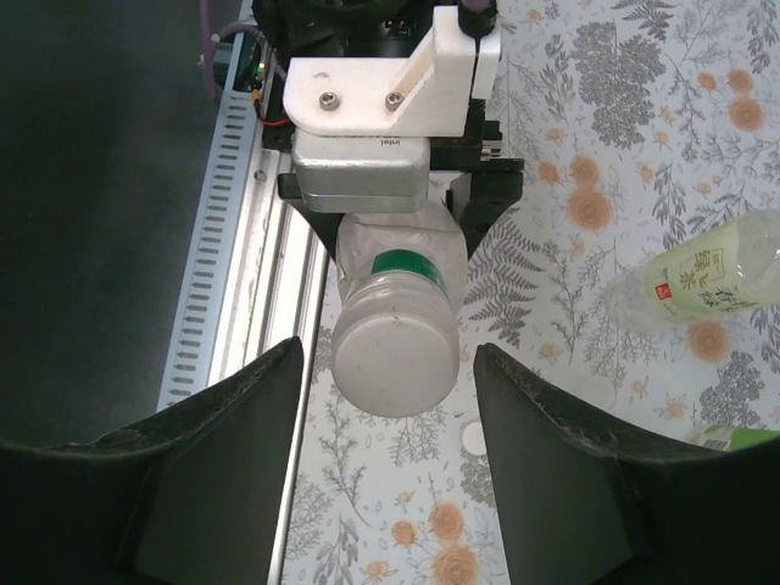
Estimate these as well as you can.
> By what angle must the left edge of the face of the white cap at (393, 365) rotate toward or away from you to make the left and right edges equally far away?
turn it away from me by 1 degree
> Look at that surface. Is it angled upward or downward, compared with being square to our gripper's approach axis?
up
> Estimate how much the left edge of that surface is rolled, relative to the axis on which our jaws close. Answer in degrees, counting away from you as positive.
-1
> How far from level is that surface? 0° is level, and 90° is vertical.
30 degrees
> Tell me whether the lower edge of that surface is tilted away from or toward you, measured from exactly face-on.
away
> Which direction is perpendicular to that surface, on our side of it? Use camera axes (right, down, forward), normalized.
x=0.01, y=0.31, z=-0.95
